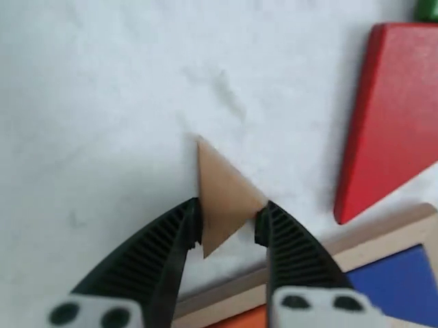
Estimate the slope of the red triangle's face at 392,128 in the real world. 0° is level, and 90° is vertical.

2°.

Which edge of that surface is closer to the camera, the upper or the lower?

The upper edge.

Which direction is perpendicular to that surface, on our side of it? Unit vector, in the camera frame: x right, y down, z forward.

[-0.05, 0.37, -0.93]

